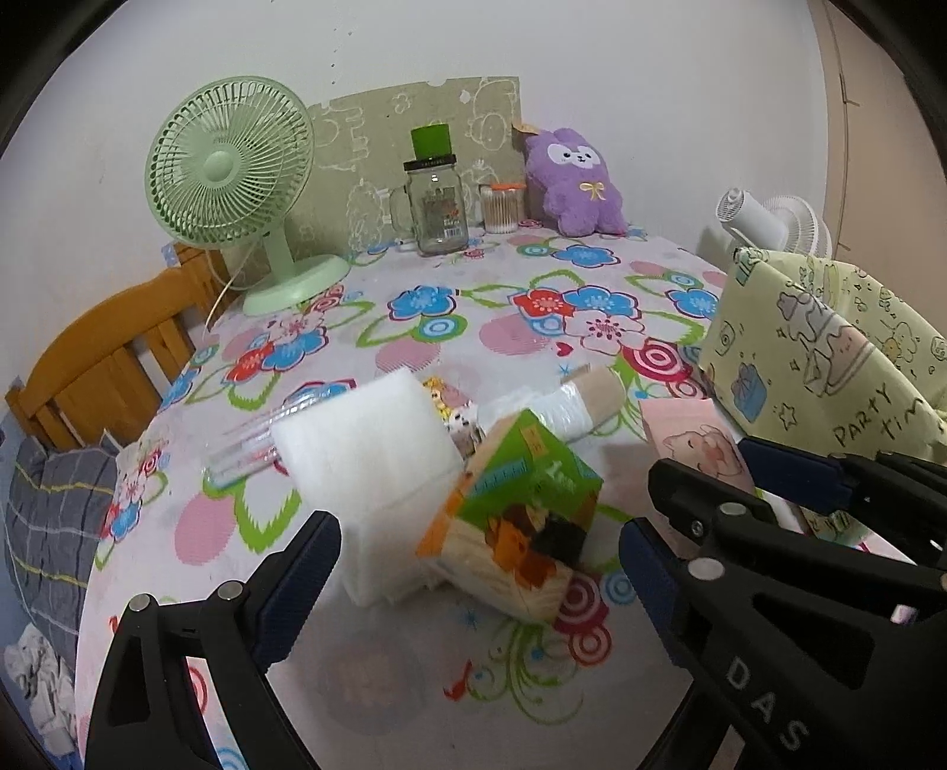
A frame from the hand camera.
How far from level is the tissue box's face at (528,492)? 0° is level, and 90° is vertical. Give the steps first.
Normal (right, down, forward): (0.39, -0.37, -0.84)
Up: (-0.12, -0.78, -0.61)
Result: 40 degrees
